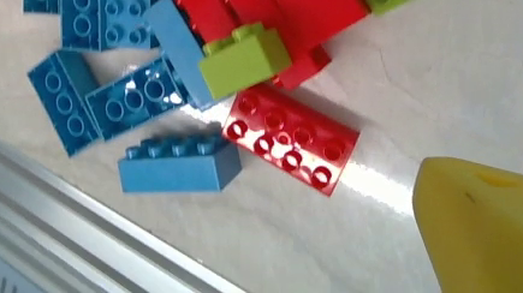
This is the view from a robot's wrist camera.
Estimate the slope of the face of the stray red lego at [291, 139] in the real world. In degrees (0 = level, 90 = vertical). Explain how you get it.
Normal (right, down, forward): (-0.31, 0.34, -0.89)
Up: (-0.31, 0.30, -0.90)
Result: 2°
